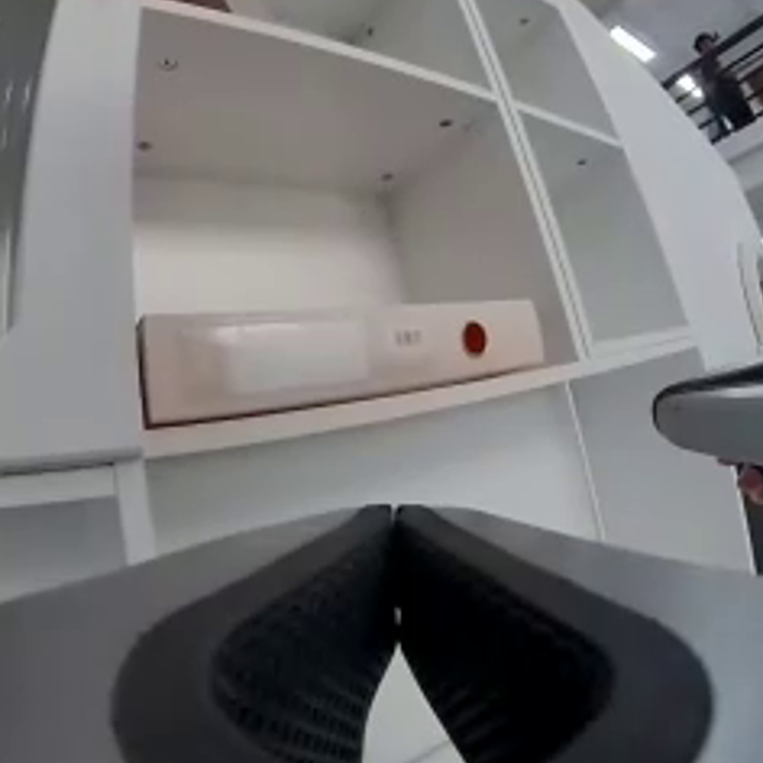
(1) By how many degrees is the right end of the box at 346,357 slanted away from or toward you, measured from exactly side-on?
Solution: away by 36°
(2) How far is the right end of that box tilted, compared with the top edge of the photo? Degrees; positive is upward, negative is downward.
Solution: 6
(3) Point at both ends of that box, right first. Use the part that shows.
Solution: 542,333 and 143,376
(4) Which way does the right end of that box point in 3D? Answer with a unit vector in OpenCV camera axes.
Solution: x=0.82, y=-0.13, z=0.56
